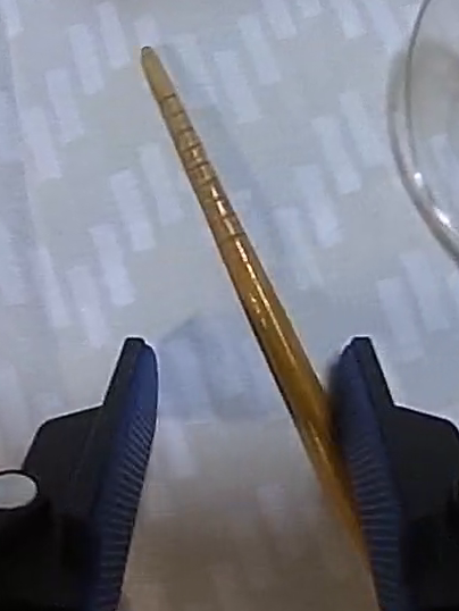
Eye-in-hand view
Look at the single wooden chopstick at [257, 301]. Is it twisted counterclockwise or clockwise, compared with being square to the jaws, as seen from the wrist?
Counterclockwise.

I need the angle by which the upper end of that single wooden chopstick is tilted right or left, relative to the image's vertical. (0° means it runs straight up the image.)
24 degrees left.

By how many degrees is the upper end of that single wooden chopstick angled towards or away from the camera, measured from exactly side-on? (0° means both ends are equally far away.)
4 degrees away from the camera.

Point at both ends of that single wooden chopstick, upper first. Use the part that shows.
[147, 46] and [371, 552]

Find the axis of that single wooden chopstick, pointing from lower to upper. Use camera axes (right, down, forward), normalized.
[-0.40, -0.92, 0.07]

